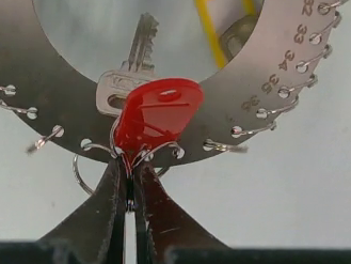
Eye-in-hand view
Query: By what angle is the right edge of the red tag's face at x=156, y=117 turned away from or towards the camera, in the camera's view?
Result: Away from the camera by 8°.
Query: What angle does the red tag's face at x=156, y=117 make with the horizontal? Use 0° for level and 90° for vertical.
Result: 27°.
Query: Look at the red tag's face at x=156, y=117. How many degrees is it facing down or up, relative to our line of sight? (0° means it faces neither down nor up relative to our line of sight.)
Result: Down by 45°.
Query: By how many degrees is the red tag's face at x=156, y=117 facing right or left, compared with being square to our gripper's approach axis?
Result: Right by 4°.
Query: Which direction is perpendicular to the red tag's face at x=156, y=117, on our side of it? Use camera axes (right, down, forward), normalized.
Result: [0.13, 0.73, -0.68]
